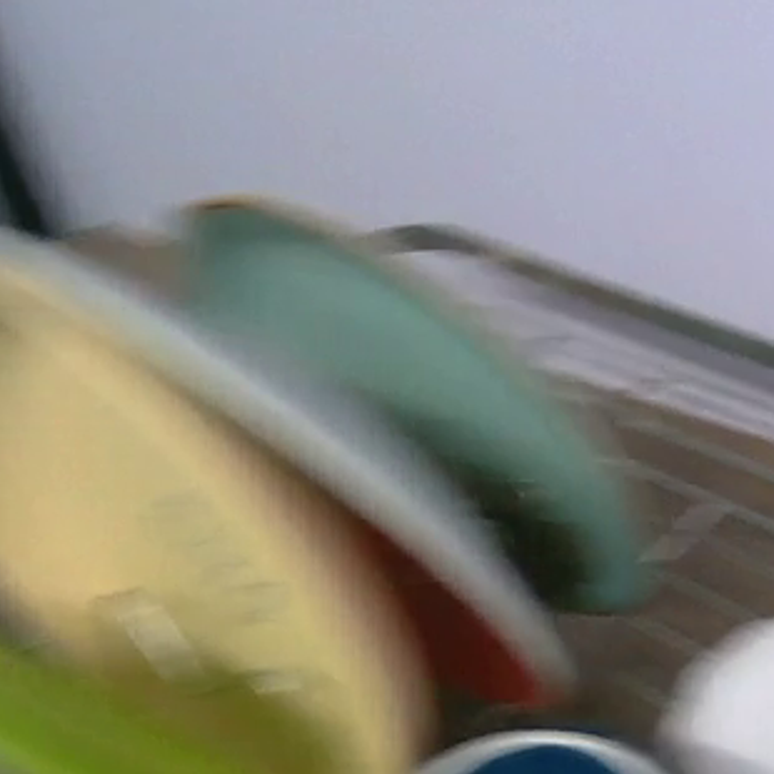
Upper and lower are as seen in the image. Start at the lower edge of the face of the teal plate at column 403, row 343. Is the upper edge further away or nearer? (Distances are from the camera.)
Nearer
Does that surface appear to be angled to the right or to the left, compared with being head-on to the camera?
To the left
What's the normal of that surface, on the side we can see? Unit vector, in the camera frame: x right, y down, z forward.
[-0.70, 0.44, -0.57]
